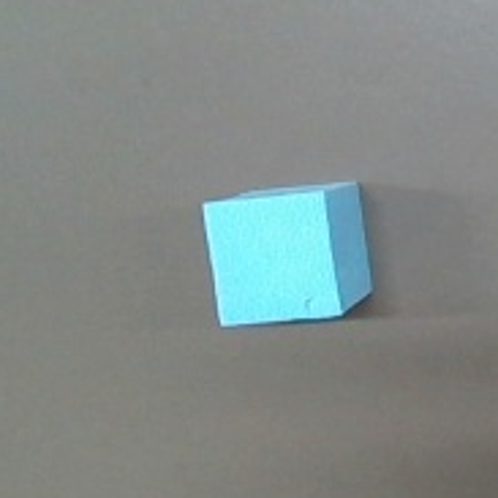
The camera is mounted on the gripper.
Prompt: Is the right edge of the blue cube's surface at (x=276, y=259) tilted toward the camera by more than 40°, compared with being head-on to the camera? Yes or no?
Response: no

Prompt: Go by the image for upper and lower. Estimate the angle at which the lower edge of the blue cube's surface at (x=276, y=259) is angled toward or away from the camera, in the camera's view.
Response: 9° away from the camera

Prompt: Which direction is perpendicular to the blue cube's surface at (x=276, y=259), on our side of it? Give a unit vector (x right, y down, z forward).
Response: x=-0.38, y=0.13, z=-0.91

